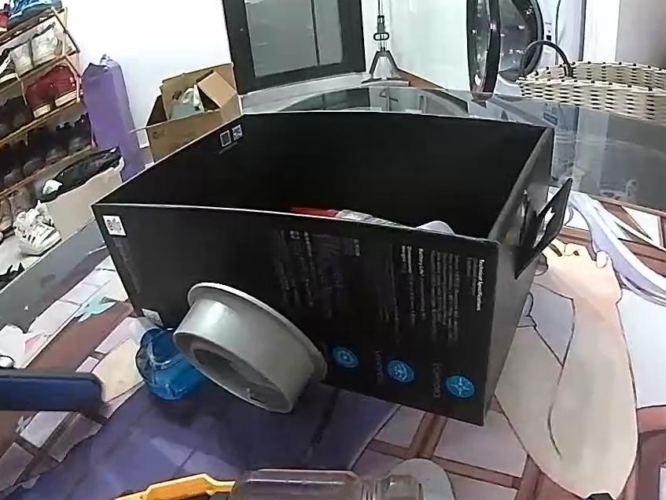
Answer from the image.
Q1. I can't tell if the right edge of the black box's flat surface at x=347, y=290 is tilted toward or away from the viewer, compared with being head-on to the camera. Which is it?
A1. Toward.

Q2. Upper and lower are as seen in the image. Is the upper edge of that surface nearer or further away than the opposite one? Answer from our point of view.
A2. Nearer.

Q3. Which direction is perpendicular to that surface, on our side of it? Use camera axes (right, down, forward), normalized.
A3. (-0.47, 0.50, -0.73)

